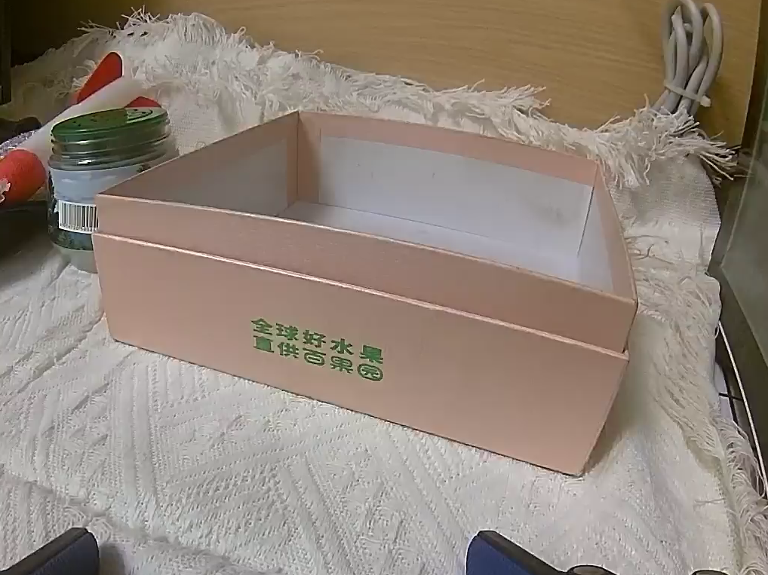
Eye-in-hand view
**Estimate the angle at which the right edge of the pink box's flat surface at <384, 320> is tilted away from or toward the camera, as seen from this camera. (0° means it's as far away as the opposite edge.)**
toward by 19 deg

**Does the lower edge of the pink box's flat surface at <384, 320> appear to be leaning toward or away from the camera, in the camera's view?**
away

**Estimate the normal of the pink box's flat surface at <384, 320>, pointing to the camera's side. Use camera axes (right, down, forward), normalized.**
x=-0.28, y=0.42, z=-0.86

